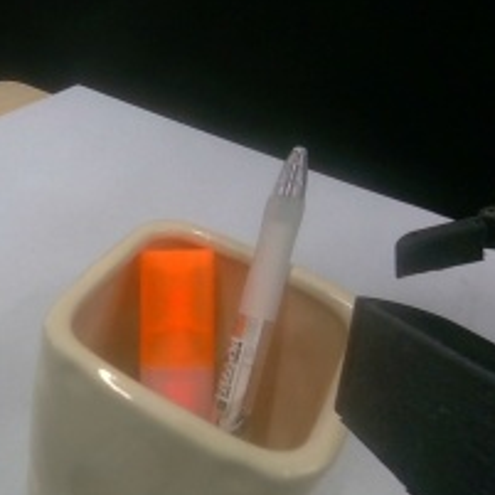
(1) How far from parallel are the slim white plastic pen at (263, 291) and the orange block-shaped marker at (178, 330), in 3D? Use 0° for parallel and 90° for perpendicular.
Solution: 17°
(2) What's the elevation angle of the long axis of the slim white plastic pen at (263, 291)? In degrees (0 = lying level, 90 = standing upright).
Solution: 56°
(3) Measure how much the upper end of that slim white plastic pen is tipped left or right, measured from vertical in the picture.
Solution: right by 16°
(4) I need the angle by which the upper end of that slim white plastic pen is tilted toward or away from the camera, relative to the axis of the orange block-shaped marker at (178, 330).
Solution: away by 2°
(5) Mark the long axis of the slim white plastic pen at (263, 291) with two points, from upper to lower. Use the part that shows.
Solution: (303, 146) and (224, 429)
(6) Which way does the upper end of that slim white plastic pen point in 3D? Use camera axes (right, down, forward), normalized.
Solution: x=0.24, y=-0.97, z=0.03
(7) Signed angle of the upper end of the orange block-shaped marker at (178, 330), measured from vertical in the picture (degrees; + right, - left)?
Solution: -3
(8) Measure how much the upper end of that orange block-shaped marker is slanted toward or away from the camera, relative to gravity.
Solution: away by 34°
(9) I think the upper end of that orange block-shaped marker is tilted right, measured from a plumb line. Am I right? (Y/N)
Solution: N
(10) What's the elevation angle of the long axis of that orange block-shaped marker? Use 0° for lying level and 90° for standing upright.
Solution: 51°
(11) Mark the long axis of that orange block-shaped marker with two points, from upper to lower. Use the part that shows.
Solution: (174, 245) and (181, 417)
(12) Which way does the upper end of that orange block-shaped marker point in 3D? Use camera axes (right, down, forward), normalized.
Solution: x=-0.05, y=-1.00, z=0.01
